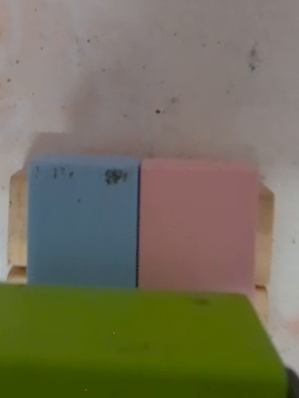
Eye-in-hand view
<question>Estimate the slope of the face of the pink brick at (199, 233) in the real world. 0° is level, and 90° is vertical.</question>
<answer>1 degree</answer>
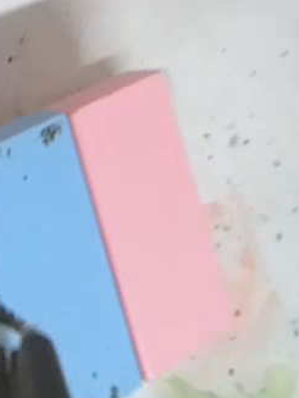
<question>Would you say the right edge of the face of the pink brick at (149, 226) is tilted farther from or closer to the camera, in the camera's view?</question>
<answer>farther</answer>
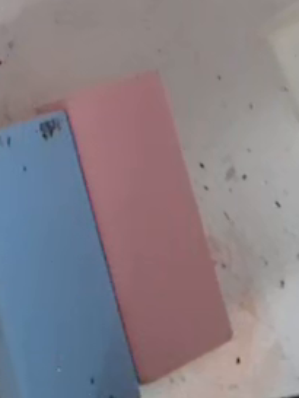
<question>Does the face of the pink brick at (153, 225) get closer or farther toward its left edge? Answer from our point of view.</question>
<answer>closer</answer>
